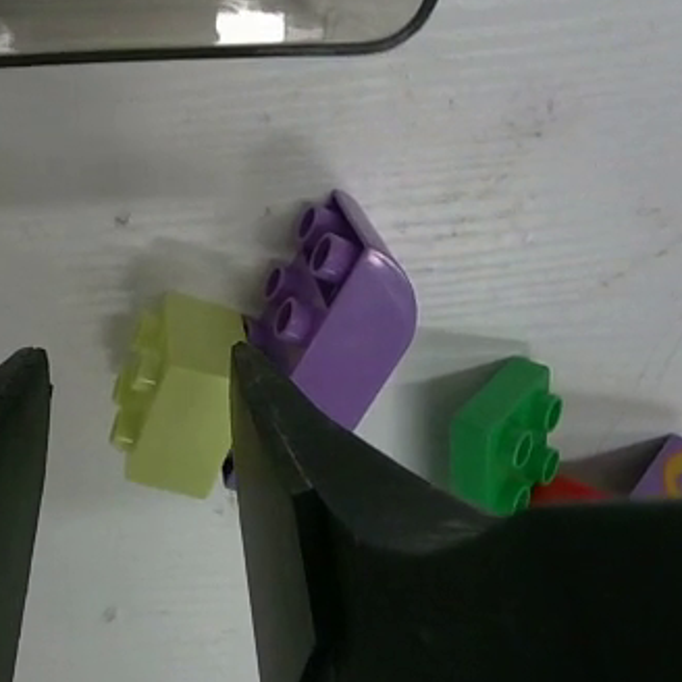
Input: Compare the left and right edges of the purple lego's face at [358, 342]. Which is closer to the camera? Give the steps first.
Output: Normal (right, down, forward): x=0.23, y=0.50, z=-0.83
Result: The left edge
